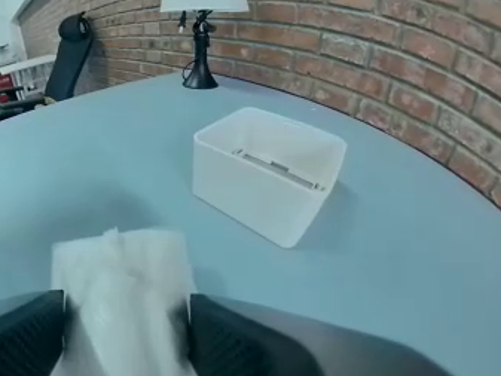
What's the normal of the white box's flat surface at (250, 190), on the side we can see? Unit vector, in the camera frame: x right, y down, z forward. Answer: x=-0.44, y=0.48, z=-0.76
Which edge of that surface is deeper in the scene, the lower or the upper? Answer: Lower.
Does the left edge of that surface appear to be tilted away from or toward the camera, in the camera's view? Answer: Away.
